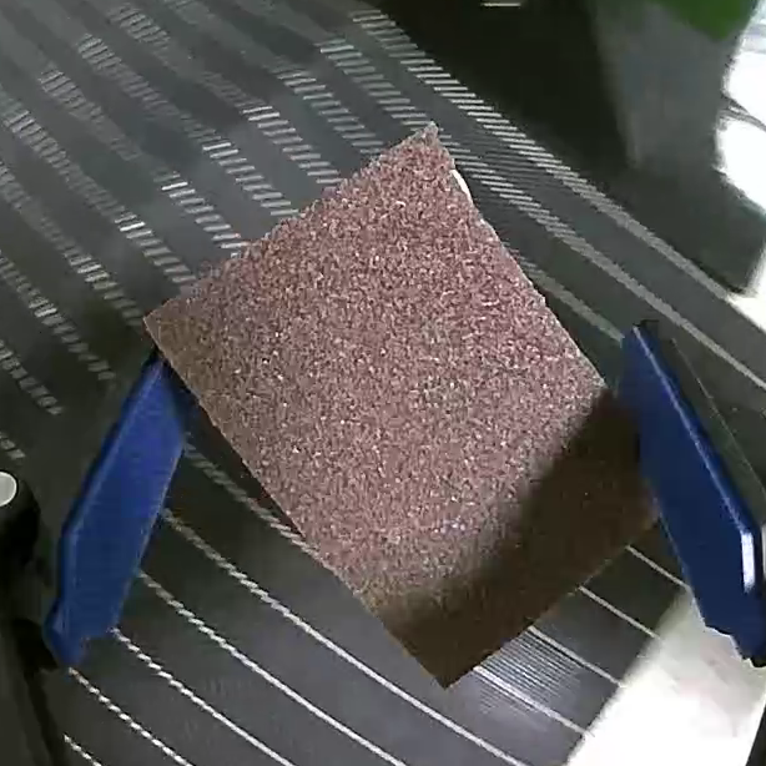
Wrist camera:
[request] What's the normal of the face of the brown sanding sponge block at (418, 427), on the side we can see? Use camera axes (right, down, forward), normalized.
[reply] (0.13, 0.16, -0.98)
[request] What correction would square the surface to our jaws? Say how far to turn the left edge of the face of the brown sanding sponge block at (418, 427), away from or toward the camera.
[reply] turn it away from the camera by 8 deg
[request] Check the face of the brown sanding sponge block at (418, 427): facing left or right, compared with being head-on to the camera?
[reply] right
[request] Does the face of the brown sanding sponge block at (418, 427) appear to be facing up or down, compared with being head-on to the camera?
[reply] down
